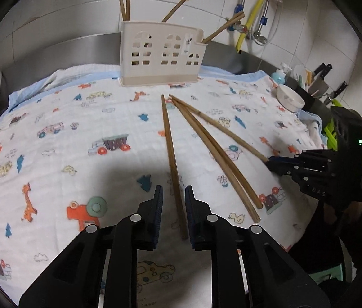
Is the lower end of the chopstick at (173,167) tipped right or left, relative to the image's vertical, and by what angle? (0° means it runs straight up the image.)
Right by 9 deg.

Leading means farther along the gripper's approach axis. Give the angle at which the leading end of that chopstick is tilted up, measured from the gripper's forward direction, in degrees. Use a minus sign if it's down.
37

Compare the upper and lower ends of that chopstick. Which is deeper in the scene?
The upper end.

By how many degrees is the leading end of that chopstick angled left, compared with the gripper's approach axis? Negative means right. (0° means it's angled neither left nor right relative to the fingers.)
9

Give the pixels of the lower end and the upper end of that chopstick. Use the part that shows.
(184,239) and (162,94)

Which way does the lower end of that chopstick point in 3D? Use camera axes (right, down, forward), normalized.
x=0.16, y=0.78, z=-0.60

